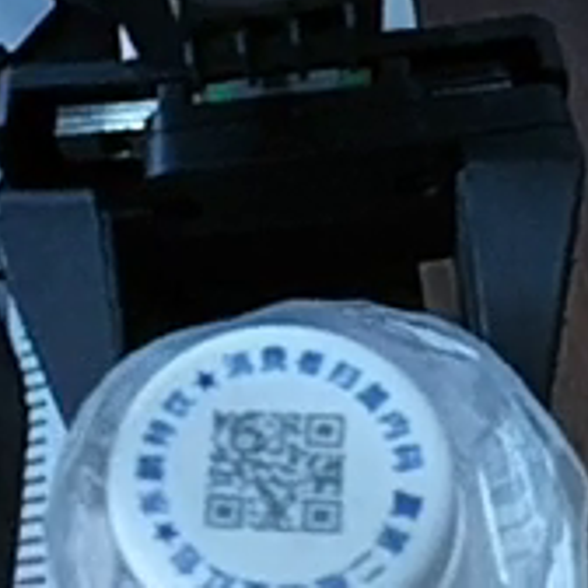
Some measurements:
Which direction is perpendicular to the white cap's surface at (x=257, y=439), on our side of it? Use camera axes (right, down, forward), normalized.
x=-0.15, y=-0.36, z=-0.92
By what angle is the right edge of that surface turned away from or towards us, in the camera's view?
towards by 10 deg
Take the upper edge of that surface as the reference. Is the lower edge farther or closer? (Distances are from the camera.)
closer
